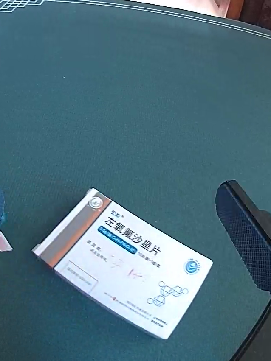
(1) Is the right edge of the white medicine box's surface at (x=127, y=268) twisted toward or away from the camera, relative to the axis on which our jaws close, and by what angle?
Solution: 5 degrees away
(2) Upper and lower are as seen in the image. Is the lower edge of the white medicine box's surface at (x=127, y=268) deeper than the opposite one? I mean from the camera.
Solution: no
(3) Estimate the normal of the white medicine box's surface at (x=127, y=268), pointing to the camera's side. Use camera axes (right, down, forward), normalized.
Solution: x=0.17, y=-0.48, z=-0.86
